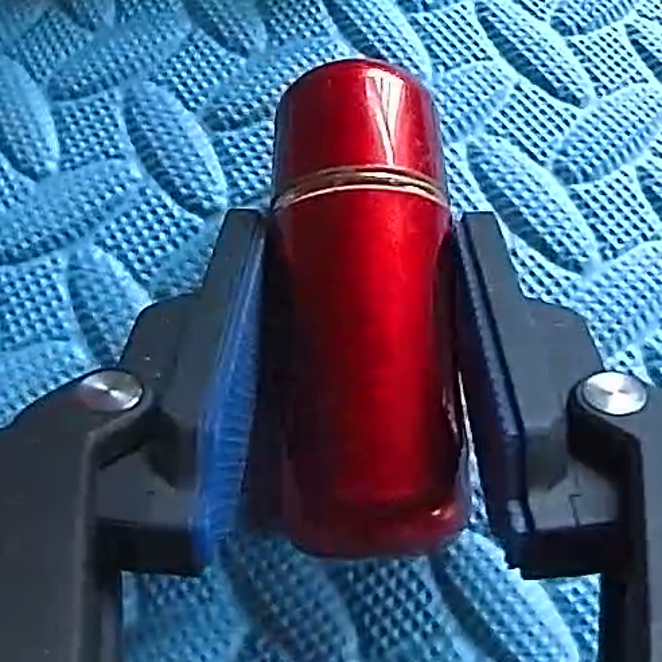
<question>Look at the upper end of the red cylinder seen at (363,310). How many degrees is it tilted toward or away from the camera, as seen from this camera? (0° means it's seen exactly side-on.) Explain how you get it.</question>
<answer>Ends: upper (351,60); lower (375,557)
Axis, lower to upper (right, down, forward): [-0.03, -0.97, 0.24]
Result: away by 17 degrees</answer>
